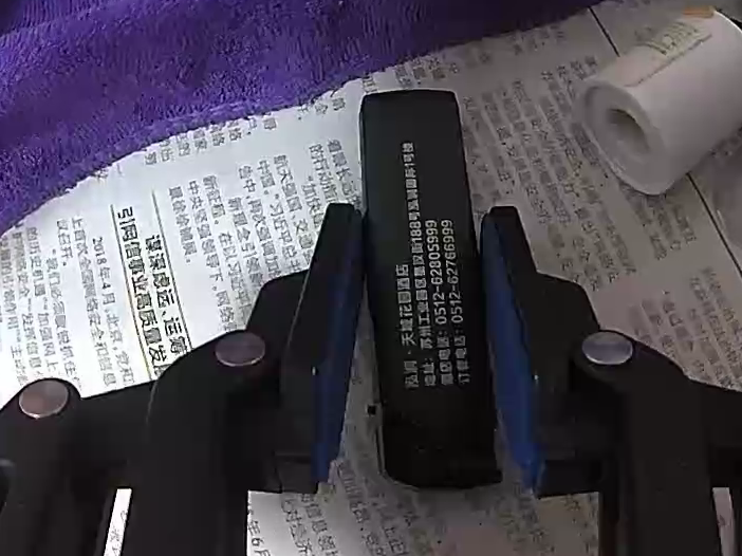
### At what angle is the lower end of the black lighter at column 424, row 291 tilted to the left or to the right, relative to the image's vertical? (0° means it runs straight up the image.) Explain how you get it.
Ends: lower column 444, row 491; upper column 406, row 89
Result: To the right by 5°

